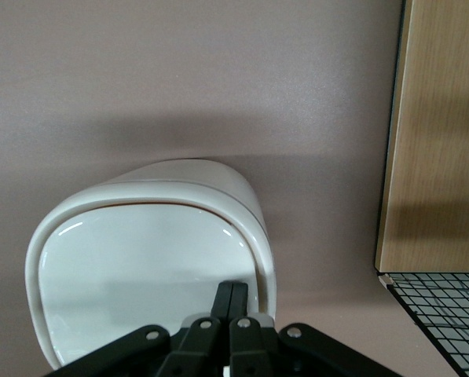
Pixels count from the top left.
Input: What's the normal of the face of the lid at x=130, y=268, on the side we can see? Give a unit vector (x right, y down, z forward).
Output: x=-0.01, y=0.26, z=-0.97
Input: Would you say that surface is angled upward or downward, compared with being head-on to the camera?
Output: Down
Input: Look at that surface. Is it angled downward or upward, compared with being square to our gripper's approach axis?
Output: Down
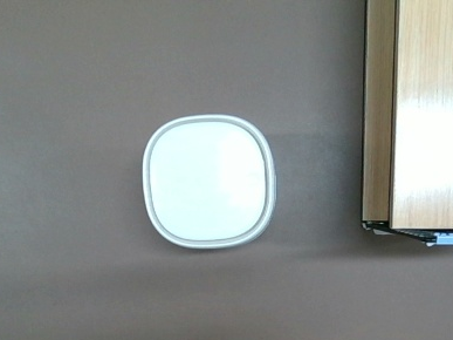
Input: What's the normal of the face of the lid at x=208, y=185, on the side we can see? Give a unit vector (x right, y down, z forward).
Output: x=-0.05, y=-0.11, z=-0.99
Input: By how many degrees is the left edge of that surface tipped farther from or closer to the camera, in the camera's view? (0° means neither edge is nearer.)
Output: 5° farther
